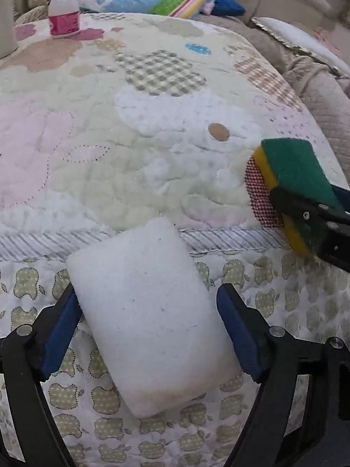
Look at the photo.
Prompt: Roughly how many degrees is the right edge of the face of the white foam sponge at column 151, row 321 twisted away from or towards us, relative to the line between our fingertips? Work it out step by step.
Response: Normal (right, down, forward): [0.13, -0.36, -0.92]
Line between the fingertips: [0.99, 0.01, 0.12]
Result: away by 1 deg

